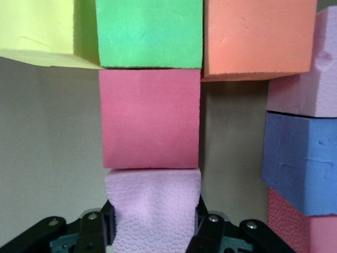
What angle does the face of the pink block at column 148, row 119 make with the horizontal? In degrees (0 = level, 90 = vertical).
2 degrees
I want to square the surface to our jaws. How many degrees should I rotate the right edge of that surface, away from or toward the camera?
turn it 1 degree away from the camera
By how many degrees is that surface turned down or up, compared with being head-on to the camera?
3 degrees down
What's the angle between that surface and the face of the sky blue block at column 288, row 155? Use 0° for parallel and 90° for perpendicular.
88 degrees
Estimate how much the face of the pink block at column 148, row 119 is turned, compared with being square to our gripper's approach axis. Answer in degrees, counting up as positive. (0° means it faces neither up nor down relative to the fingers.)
0
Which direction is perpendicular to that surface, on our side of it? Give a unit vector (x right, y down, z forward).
x=-0.03, y=0.08, z=-1.00
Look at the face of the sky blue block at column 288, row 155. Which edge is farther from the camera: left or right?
left
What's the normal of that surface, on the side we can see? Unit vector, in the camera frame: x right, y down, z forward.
x=-1.00, y=-0.01, z=0.00
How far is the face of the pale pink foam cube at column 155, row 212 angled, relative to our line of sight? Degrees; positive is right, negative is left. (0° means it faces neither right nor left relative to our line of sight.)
-5
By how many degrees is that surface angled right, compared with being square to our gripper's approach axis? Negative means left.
0
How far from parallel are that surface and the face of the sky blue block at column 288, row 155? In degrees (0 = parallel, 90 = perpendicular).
89 degrees
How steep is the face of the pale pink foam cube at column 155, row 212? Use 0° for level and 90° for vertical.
1 degree
